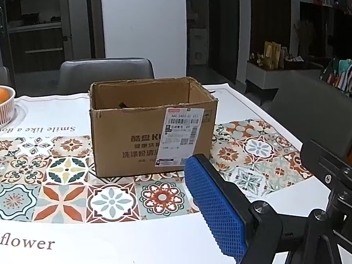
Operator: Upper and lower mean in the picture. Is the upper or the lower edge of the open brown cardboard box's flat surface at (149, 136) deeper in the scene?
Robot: lower
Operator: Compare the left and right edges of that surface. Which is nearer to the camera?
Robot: left
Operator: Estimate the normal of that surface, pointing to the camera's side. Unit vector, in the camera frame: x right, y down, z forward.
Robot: [0.29, 0.51, -0.81]
